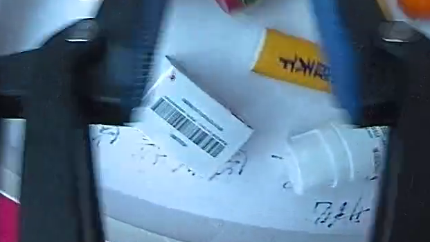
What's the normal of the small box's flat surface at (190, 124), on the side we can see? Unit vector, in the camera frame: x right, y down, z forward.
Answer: (0.18, 0.26, -0.95)
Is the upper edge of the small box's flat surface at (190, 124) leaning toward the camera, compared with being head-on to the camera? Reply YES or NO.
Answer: YES
